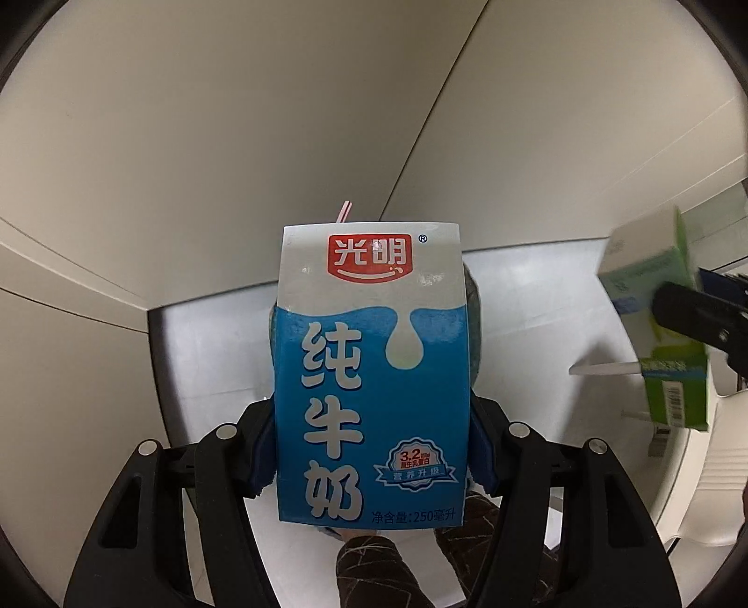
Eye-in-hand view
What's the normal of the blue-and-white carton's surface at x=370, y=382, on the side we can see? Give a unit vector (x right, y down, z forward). x=-0.02, y=-0.25, z=-0.97
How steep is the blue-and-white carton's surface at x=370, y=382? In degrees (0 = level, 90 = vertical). 14 deg
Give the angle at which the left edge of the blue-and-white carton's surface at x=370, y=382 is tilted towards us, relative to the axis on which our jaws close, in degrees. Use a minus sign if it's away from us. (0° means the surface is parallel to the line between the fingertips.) -2
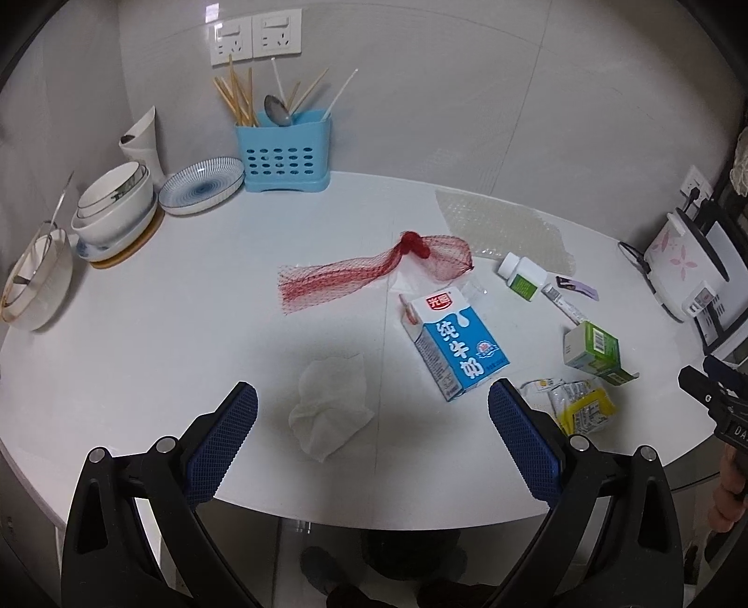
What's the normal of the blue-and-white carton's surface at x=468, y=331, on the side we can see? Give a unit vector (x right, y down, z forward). x=0.11, y=-0.59, z=-0.80
